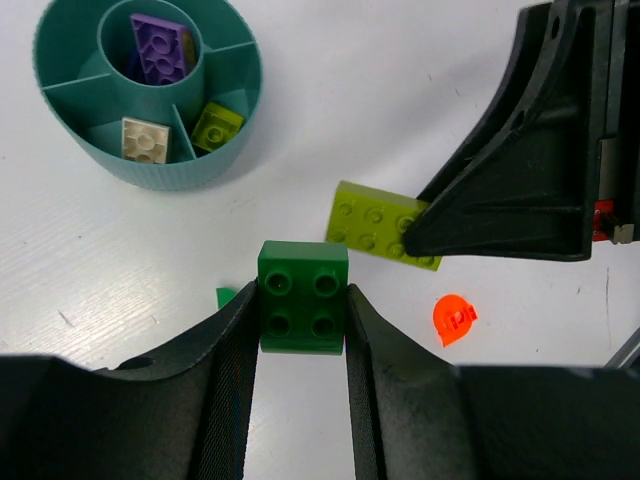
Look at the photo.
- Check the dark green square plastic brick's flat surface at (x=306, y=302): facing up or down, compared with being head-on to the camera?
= down
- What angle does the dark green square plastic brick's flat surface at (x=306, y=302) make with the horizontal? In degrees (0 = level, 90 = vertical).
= 24 deg
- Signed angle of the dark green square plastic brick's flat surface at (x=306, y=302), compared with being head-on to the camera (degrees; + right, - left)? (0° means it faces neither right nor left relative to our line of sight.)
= 0
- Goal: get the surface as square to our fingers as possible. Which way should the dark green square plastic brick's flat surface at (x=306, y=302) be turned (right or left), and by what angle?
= turn it left by 3 deg
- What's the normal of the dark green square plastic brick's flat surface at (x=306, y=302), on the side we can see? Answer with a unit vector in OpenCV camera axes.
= (0.04, 0.20, -0.98)
